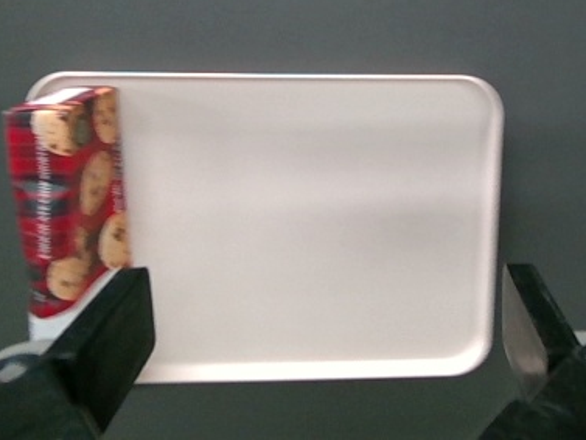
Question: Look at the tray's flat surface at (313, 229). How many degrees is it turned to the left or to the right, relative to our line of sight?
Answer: 1 degree to the left

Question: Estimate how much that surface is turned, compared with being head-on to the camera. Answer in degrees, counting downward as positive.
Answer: 22

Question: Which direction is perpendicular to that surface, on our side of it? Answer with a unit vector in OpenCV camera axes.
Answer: [-0.05, 0.36, -0.93]

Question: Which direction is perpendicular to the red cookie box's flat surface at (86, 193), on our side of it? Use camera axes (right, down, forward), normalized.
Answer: [0.99, 0.04, -0.16]

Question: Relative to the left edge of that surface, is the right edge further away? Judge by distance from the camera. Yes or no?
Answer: yes

